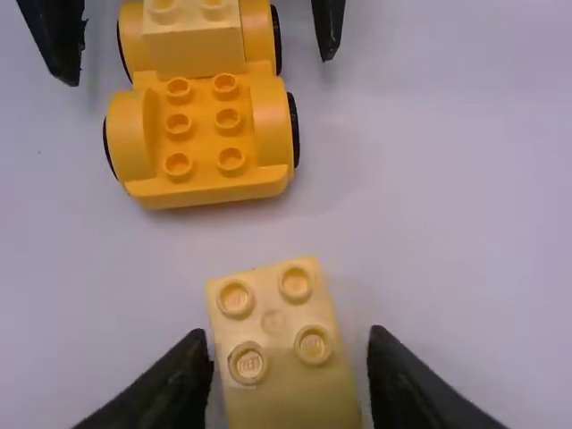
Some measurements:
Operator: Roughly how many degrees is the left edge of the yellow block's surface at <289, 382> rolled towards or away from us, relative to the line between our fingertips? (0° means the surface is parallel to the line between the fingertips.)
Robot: 3 degrees towards
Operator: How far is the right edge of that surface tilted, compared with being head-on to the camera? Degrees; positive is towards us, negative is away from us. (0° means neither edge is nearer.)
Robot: -3
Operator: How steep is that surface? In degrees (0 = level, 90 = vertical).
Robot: 2 degrees
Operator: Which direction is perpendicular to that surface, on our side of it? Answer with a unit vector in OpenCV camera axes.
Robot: x=0.04, y=-0.43, z=-0.90
